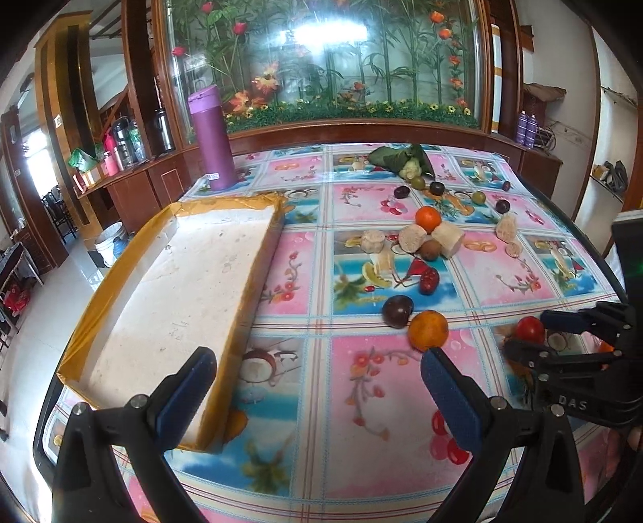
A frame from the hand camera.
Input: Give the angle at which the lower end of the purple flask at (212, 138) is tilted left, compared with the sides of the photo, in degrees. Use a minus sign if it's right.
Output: -13
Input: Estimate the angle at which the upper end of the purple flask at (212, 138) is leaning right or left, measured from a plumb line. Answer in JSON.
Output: {"direction": "none", "degrees": 0}
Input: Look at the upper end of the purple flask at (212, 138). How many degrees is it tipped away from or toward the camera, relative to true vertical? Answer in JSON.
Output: {"direction": "away", "degrees": 1}
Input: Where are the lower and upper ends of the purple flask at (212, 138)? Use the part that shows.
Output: (225, 189) and (202, 87)
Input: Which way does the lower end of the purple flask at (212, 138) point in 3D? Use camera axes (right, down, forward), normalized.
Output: x=0.07, y=0.77, z=0.63
